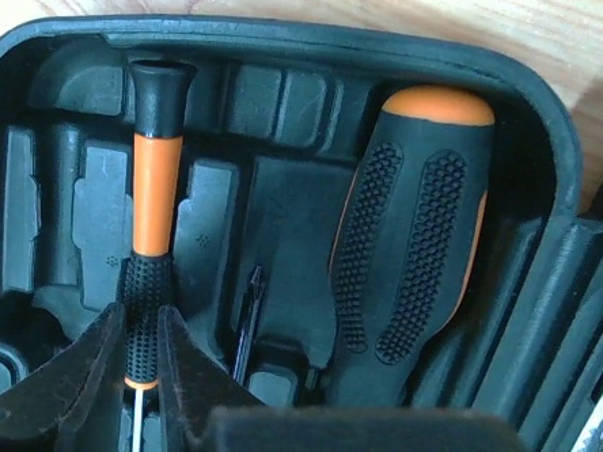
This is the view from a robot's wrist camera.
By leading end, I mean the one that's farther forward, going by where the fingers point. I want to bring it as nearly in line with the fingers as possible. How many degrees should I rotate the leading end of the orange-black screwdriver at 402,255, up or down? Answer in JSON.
{"turn": "down", "degrees": 66}
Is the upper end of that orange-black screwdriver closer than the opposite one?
yes
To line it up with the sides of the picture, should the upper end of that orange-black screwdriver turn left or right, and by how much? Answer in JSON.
{"turn": "left", "degrees": 15}
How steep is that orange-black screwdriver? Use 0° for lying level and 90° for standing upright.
1 deg
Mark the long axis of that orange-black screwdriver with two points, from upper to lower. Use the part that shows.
445,87 and 359,414
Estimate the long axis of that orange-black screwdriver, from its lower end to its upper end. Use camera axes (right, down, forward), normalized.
(0.15, -0.92, -0.36)
